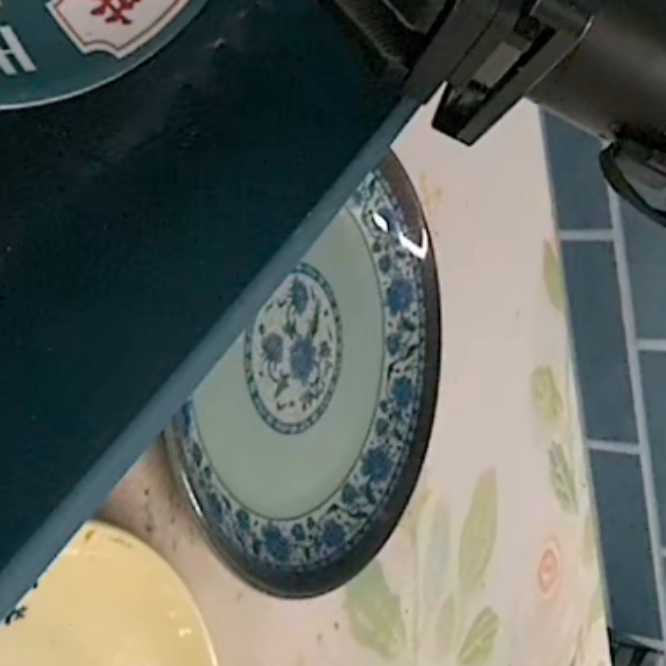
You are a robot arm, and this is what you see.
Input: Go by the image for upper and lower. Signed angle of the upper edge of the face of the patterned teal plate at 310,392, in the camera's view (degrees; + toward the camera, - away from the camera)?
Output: 5
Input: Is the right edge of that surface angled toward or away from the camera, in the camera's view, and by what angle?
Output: away by 52 degrees
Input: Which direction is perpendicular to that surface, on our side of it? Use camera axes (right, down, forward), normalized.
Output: x=0.80, y=0.03, z=-0.60
